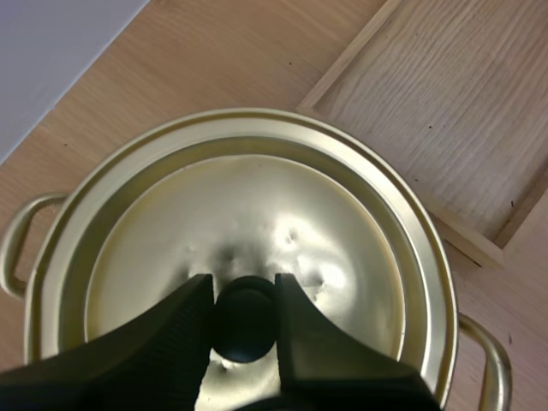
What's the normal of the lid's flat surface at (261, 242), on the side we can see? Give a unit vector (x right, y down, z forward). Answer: (-0.01, -0.06, -1.00)
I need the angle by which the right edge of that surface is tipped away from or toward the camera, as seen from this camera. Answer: toward by 3 degrees
